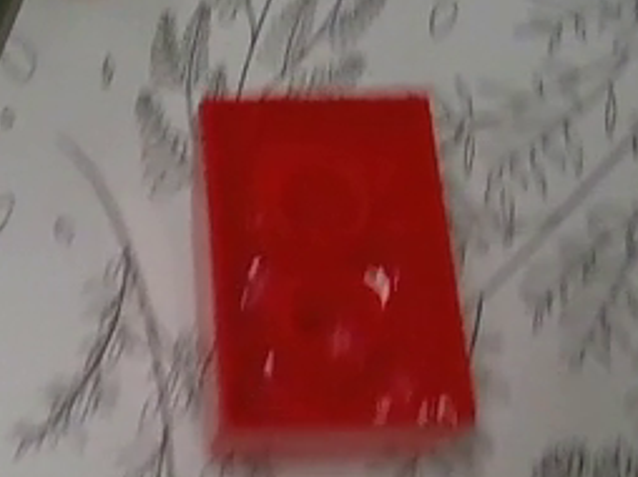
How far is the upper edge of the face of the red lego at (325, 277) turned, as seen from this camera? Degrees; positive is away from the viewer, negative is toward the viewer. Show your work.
Normal (right, down, forward): [0.20, -0.39, -0.90]
Result: 21
